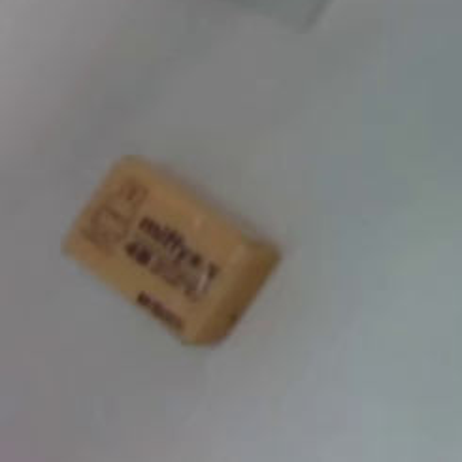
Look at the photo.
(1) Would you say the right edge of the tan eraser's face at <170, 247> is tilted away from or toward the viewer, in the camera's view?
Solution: toward the viewer
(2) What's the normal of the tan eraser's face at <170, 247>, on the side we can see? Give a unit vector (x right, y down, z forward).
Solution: [-0.44, -0.13, -0.89]
